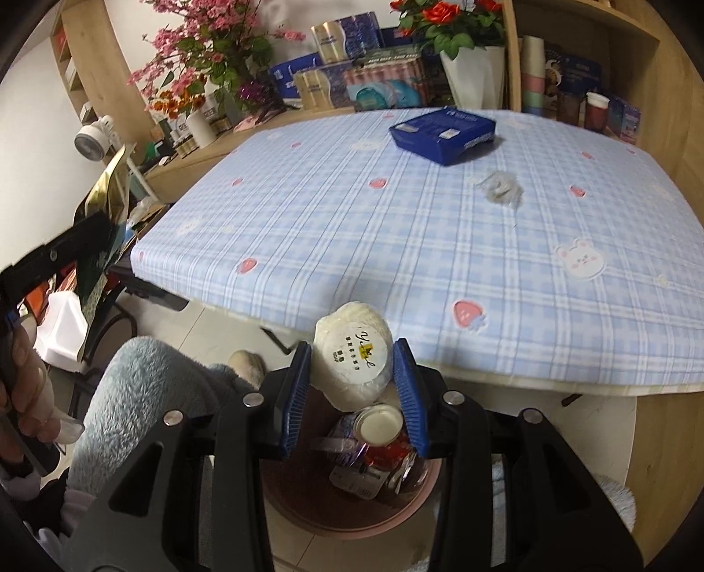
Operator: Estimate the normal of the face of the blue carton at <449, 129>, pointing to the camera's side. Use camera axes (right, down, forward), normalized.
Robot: [-0.25, -0.57, -0.79]
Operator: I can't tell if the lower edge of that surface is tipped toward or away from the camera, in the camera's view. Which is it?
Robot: toward
